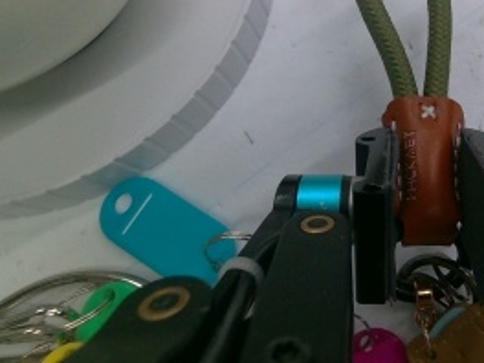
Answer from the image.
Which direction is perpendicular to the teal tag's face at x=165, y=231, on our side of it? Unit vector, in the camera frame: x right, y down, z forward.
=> [-0.36, -0.22, -0.91]
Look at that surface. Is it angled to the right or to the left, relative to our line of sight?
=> left
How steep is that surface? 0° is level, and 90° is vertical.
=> 2 degrees
